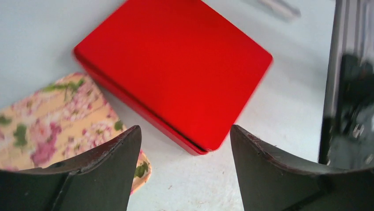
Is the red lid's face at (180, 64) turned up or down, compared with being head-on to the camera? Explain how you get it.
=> Normal (right, down, forward): (0.14, -0.29, -0.95)
Result: up
